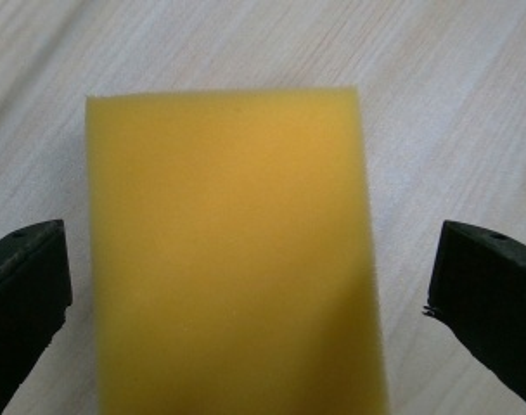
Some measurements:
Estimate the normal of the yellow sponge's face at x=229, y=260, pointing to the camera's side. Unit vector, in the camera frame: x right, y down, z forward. x=0.20, y=-0.07, z=-0.98
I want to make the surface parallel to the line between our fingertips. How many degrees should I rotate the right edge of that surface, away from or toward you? Turn it toward me by 4°.
